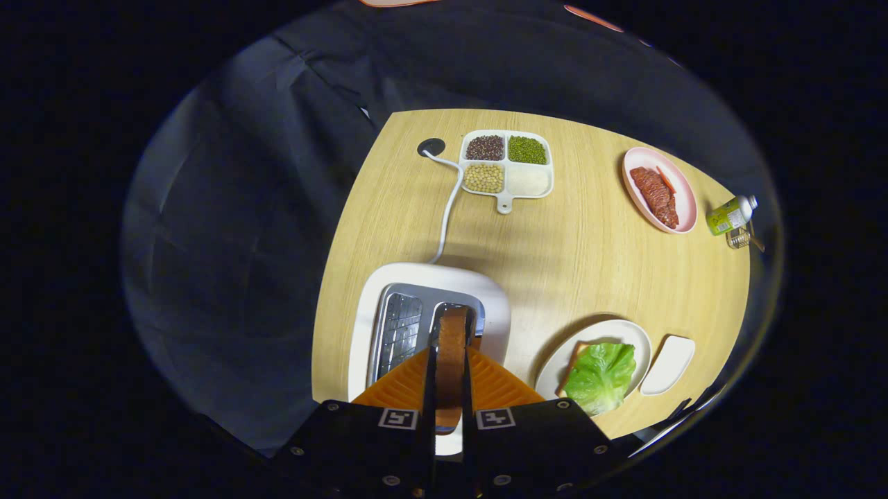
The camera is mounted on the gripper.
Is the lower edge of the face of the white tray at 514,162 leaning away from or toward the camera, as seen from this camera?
toward
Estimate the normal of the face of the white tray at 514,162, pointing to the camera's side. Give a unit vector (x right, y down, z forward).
x=-0.23, y=-0.24, z=-0.94
